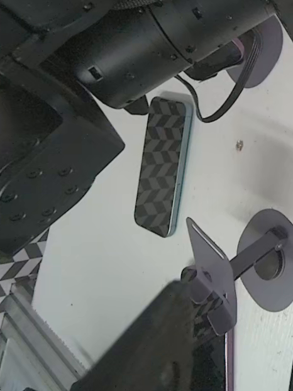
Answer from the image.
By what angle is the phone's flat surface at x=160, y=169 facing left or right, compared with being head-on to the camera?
51° left
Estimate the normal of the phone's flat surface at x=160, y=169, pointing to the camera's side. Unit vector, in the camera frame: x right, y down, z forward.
[-0.79, 0.06, -0.61]
